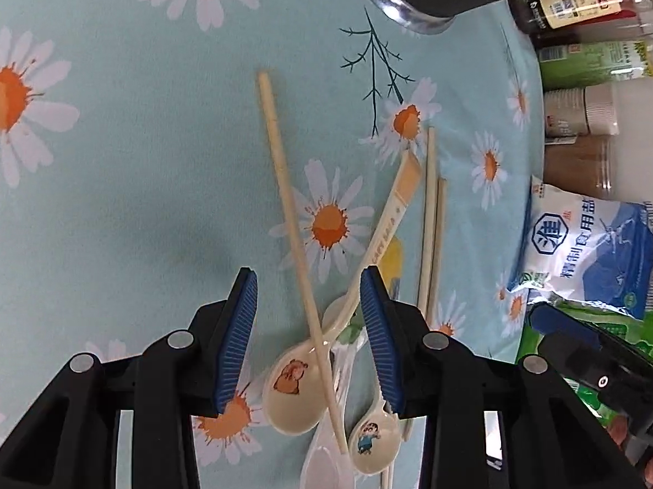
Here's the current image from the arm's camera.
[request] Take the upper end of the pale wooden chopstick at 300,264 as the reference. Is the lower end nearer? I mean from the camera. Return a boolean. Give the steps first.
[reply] Ends: lower 345,453; upper 262,70
Axis, upper to lower (right, down, forward): [0.19, 0.95, 0.25]
Result: False
